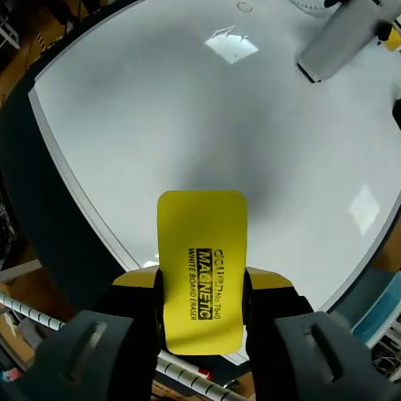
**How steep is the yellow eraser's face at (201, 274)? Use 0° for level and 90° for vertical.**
5°

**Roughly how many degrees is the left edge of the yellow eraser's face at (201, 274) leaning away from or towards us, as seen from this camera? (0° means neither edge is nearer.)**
0°

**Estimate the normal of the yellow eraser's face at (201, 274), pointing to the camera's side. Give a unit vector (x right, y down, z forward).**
x=0.00, y=-0.08, z=-1.00

